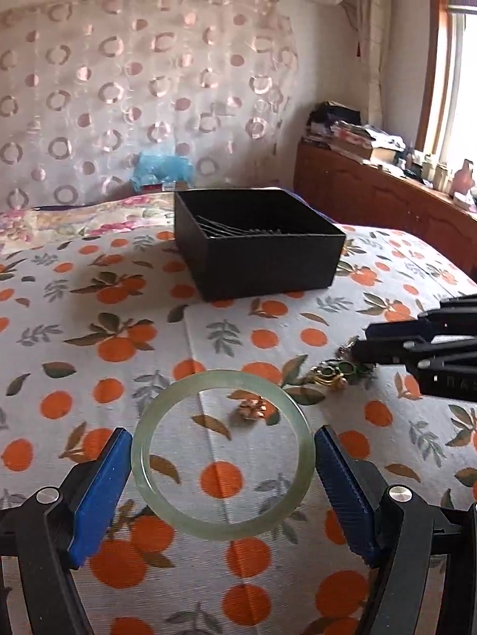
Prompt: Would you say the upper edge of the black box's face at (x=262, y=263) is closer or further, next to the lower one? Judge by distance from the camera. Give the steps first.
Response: Normal (right, down, forward): [0.34, 0.63, -0.70]
Result: Closer

